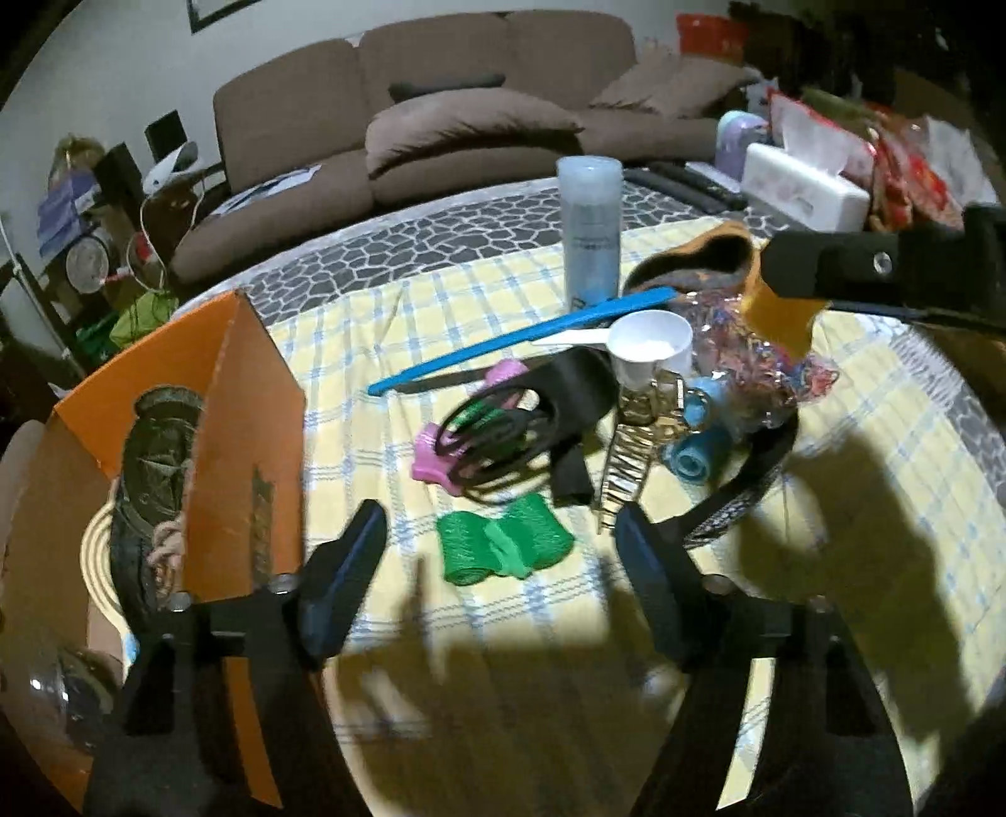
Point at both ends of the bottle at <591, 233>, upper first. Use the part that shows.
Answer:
<589, 155> and <590, 312>
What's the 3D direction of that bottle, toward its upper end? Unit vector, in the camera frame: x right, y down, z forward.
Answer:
x=-0.11, y=-0.69, z=-0.71
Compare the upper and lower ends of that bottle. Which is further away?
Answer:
the lower end
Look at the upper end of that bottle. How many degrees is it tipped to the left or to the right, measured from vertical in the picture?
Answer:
1° to the left
